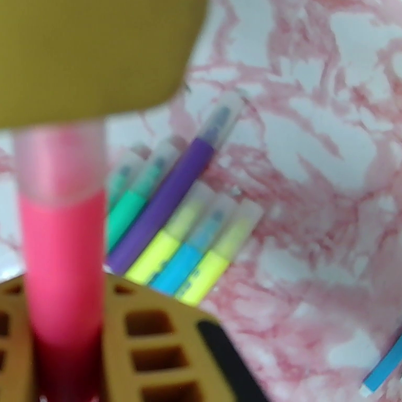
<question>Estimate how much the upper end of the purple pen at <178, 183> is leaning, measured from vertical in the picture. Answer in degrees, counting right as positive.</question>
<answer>36</answer>
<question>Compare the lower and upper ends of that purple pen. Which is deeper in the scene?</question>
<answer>upper</answer>
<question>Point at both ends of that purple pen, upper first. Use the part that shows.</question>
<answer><238, 92> and <110, 269></answer>
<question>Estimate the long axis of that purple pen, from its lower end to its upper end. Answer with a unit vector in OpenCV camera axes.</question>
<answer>[0.57, -0.81, 0.15]</answer>
